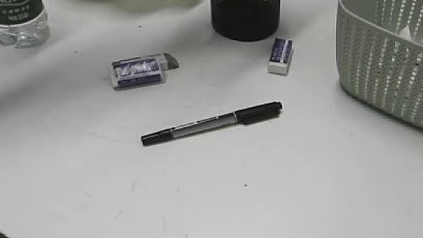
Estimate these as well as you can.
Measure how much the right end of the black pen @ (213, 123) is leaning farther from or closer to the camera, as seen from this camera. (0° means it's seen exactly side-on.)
10 degrees farther from the camera.

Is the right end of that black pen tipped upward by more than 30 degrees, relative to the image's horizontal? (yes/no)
No.

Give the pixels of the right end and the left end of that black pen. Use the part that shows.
(282, 106) and (141, 141)

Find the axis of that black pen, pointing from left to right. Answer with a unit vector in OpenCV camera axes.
x=0.96, y=-0.24, z=0.17

